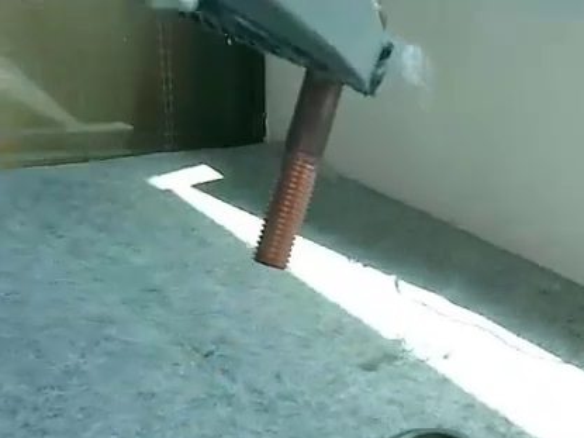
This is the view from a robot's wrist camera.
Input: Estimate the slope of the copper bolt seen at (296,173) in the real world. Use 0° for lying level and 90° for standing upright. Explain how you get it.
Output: Ends: upper (324,75); lower (270,266)
Axis, lower to upper (right, down, forward): x=0.29, y=-0.95, z=0.10
Up: x=0.03, y=-0.93, z=-0.37
Result: 59°.
